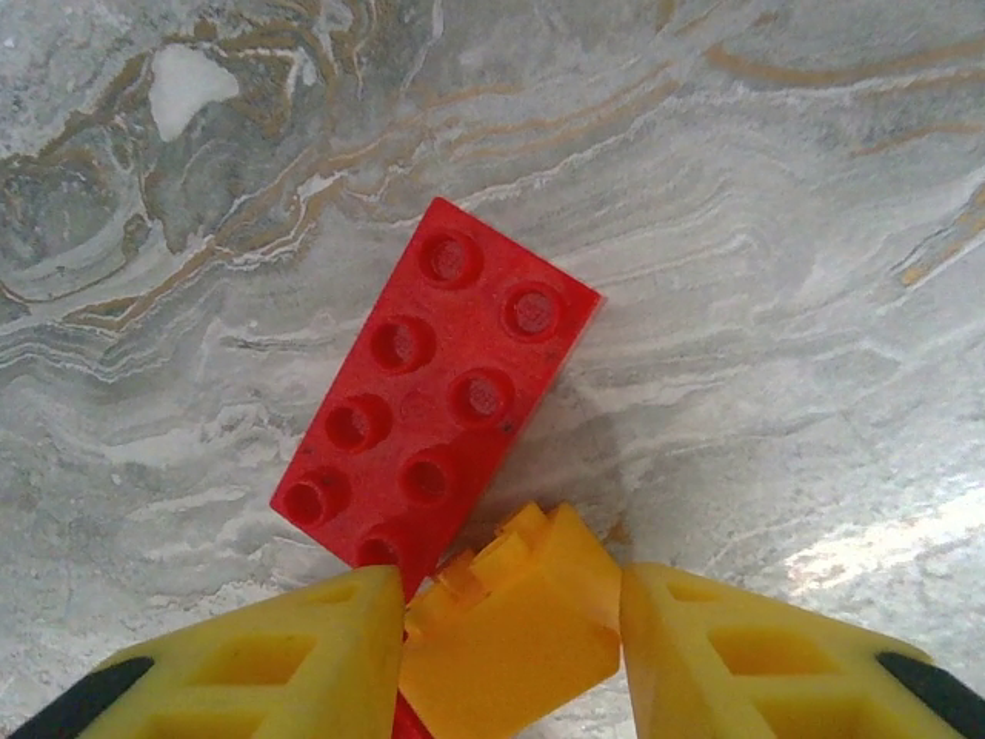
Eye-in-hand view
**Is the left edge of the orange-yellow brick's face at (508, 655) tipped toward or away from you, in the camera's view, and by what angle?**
Away from me by 5 degrees.

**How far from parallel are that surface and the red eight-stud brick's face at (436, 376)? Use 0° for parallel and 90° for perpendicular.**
12 degrees.

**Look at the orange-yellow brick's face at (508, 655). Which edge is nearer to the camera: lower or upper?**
The upper edge.

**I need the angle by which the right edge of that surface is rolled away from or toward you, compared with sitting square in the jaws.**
Toward me by 4 degrees.

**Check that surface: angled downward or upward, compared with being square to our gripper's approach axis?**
Upward.

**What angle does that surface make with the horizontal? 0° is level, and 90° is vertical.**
12 degrees.

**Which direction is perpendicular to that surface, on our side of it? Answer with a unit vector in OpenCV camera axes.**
(-0.10, 0.25, -0.96)

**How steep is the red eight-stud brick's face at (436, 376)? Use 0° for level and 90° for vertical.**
2 degrees.

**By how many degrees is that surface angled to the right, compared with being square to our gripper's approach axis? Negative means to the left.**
-12

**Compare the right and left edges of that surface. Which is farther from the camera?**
The left edge.

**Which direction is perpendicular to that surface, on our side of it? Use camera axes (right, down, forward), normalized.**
(-0.22, 0.09, -0.97)

